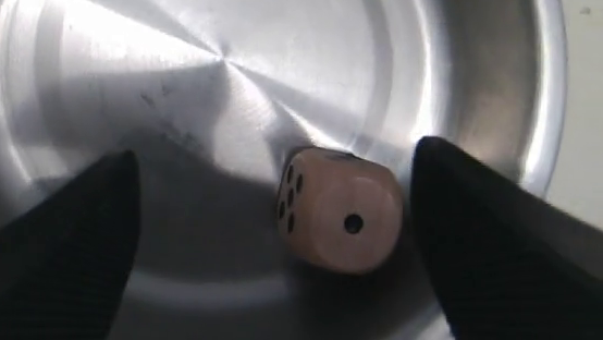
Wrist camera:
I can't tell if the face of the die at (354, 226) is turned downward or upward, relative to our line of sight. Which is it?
Downward
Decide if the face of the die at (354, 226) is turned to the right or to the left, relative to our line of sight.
To the right
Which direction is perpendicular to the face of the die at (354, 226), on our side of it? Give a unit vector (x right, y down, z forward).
(0.18, 0.07, -0.98)
